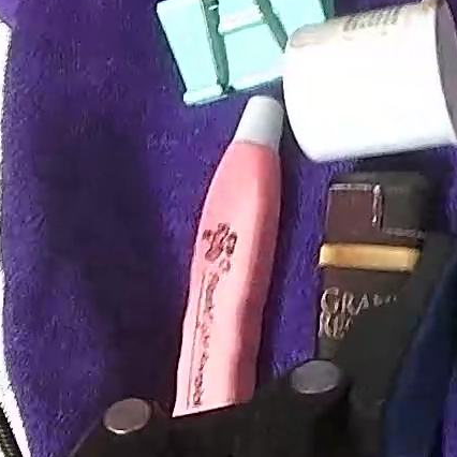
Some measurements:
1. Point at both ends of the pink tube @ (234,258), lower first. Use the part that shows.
(216,423) and (267,95)
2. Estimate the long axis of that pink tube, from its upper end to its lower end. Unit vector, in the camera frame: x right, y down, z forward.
x=-0.20, y=0.97, z=-0.15
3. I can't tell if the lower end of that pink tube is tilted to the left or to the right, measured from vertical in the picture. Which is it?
left
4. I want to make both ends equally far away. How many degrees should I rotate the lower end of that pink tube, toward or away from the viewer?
turn it 7 degrees away from the viewer
